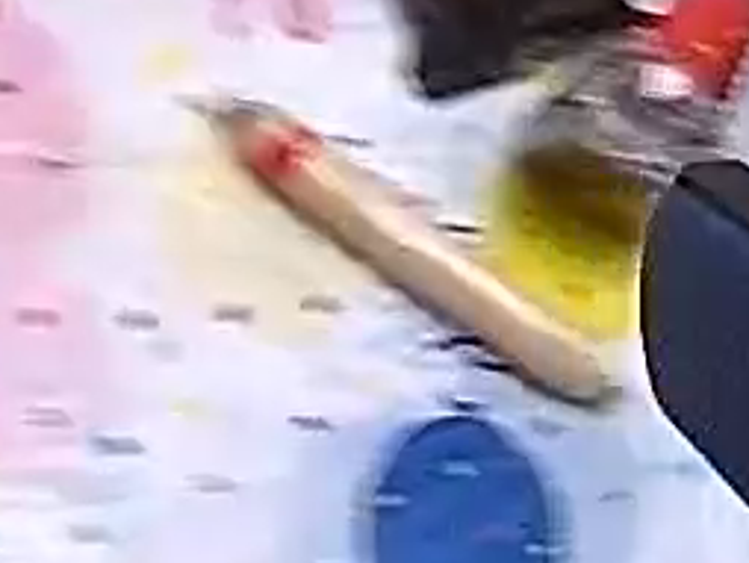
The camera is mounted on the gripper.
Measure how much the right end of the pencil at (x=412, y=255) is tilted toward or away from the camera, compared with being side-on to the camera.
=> away by 3°
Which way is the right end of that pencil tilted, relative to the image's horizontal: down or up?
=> down
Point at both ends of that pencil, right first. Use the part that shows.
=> (x=612, y=403) and (x=213, y=105)
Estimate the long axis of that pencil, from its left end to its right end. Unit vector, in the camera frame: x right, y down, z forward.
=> (0.80, 0.60, 0.04)
